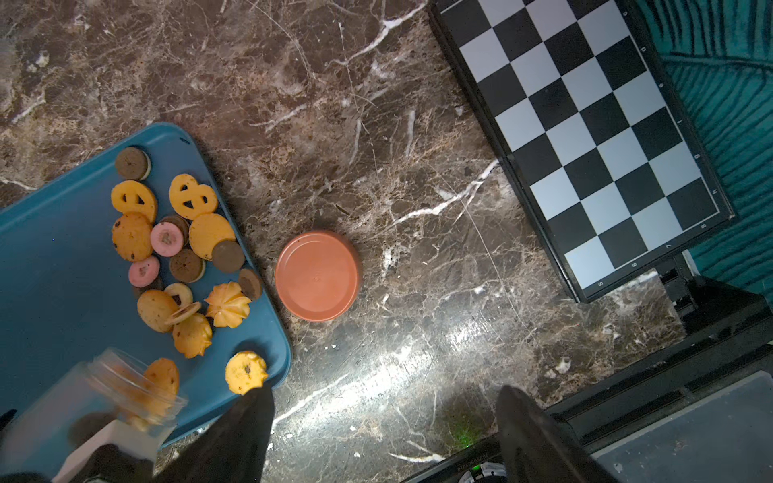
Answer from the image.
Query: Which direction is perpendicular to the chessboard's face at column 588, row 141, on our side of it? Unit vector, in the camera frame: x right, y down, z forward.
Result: x=-0.03, y=0.01, z=-1.00
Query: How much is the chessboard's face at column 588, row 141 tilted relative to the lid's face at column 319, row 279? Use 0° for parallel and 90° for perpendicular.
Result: 1°.
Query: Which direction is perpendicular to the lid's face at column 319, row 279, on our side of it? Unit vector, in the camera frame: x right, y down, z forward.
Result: x=-0.02, y=0.03, z=-1.00
